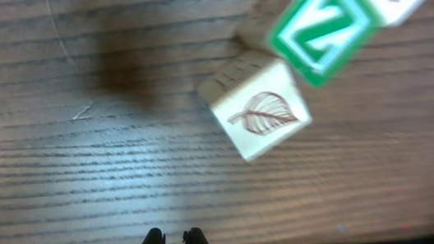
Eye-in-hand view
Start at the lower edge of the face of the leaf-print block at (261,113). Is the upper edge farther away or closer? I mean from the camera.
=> Closer
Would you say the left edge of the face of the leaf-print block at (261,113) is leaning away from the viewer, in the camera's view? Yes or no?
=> No
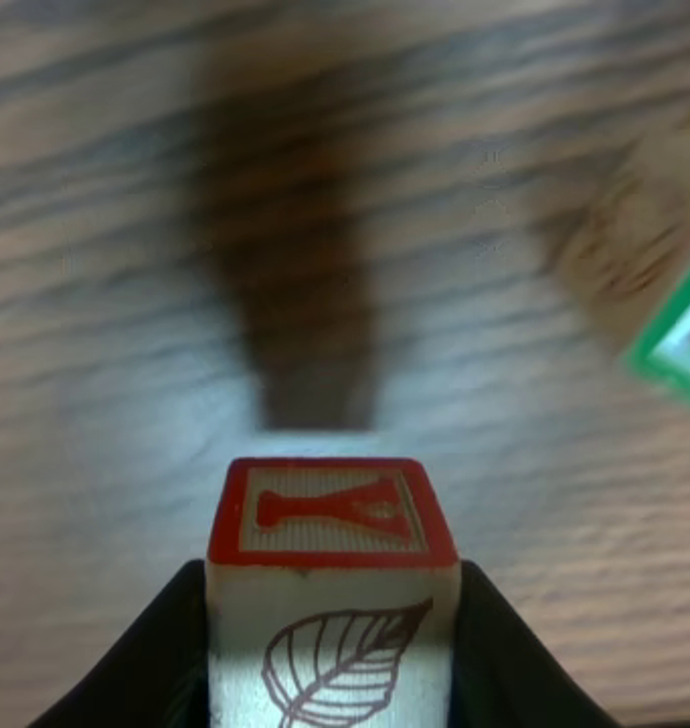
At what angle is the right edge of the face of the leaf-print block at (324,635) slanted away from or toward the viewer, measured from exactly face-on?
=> 1 degree away
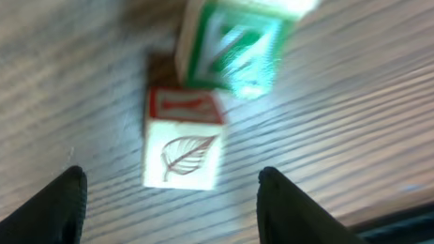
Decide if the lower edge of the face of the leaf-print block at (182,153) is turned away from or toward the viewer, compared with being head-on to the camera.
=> Away
